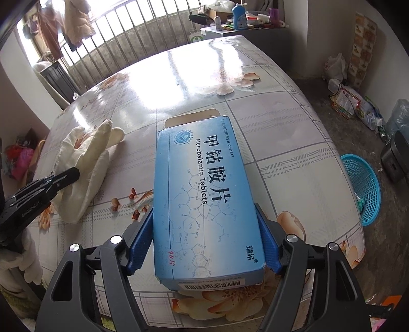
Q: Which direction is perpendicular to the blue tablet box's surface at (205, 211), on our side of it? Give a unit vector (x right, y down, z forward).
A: x=-0.13, y=-0.56, z=-0.82
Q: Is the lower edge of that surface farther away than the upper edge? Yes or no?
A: no
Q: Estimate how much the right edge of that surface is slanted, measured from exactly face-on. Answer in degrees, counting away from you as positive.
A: -7
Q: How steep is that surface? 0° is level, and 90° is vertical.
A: 5°
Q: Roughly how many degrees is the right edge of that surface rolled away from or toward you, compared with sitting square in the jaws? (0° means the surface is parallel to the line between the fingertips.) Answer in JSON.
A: {"direction": "toward", "degrees": 8}
